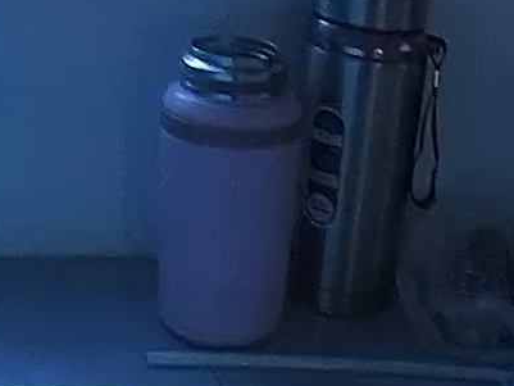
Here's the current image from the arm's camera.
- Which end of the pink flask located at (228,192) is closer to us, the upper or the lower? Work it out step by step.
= Ends: upper (237,37); lower (216,349)
Axis, lower to upper (right, down, forward): [0.09, -0.93, -0.35]
Result: Upper
